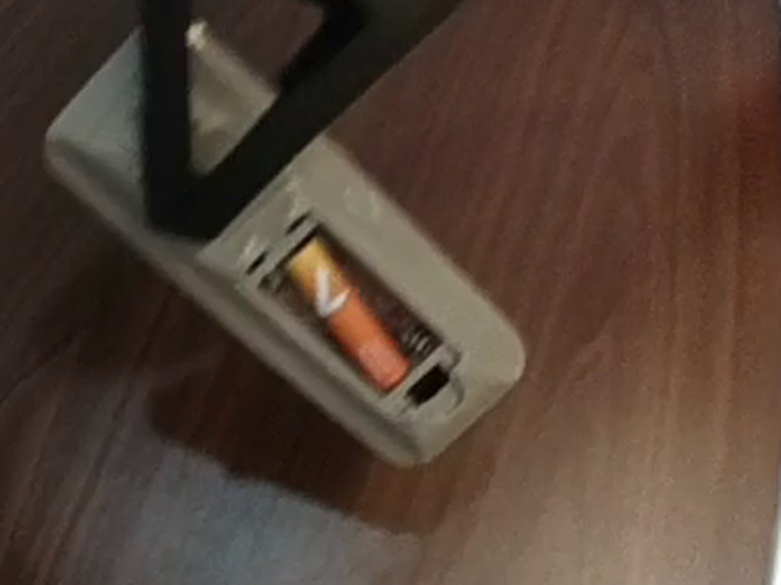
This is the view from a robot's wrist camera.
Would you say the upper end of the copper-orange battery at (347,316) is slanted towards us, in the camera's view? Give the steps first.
Ends: upper (297,249); lower (397,384)
Axis, lower to upper (right, down, forward): x=-0.54, y=-0.76, z=-0.37
Result: Yes
